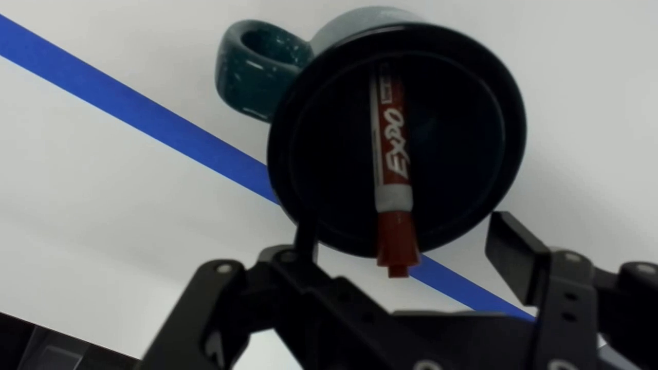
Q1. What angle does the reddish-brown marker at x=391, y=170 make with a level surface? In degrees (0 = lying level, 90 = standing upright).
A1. 45°

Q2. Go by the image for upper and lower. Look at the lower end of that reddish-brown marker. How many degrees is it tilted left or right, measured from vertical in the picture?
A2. right by 4°

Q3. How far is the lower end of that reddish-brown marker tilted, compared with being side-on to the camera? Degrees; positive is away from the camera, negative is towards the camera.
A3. -17

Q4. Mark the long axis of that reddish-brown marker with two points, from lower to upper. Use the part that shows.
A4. x=399, y=277 and x=383, y=61

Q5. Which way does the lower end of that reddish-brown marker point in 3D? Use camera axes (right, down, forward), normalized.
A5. x=0.03, y=0.97, z=-0.24

